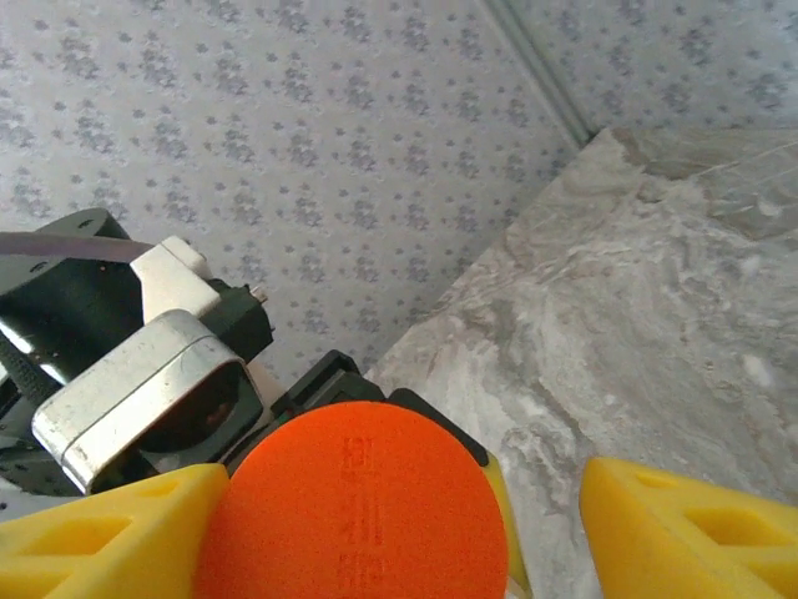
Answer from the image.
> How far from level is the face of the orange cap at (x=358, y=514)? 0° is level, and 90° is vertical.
45 degrees
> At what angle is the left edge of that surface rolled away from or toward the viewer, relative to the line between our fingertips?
0 degrees
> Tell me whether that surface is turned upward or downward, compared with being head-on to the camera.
upward
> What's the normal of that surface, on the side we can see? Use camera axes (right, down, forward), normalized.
(-0.01, -0.54, -0.84)
